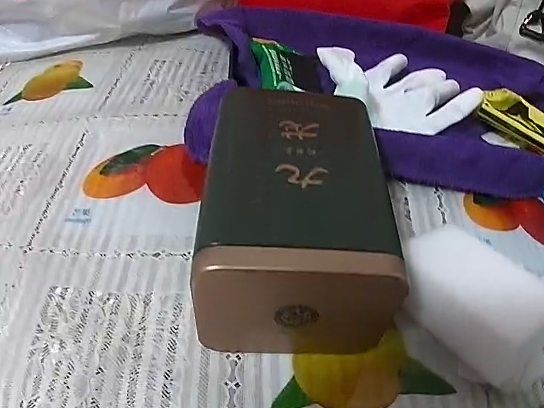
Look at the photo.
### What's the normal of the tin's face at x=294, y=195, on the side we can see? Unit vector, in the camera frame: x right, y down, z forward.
(0.06, -0.69, -0.72)

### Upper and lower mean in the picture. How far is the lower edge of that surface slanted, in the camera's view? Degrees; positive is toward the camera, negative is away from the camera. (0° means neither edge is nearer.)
45

